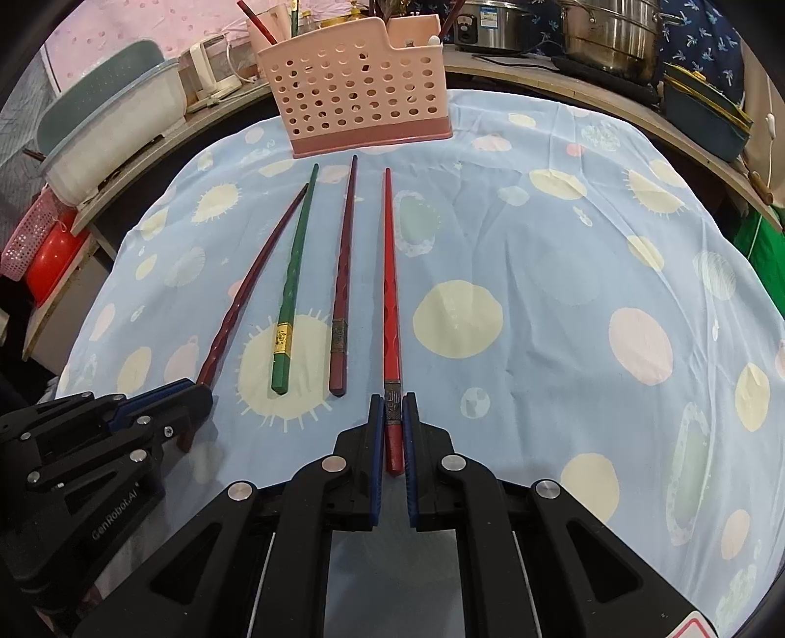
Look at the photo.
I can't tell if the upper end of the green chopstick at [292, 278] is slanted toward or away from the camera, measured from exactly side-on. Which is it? Away
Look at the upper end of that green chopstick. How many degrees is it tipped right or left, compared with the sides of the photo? 9 degrees right
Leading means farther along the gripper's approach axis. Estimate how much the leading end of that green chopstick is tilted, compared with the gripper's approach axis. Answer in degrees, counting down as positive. -41
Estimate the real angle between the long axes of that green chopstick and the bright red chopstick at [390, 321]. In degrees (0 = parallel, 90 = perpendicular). 5 degrees
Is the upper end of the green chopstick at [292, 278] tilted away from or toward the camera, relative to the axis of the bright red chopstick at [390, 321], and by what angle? 0 degrees
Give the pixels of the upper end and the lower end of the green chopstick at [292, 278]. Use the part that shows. [316, 163] and [279, 394]
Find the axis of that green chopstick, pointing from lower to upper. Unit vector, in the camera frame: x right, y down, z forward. (-0.10, -0.80, 0.59)
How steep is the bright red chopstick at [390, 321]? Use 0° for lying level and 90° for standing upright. 4 degrees
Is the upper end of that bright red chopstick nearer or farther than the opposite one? Farther
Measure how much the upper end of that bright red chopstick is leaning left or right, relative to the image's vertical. 1 degree left
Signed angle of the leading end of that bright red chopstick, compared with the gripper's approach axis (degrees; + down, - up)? -39
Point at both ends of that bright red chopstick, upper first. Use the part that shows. [387, 168] and [395, 475]
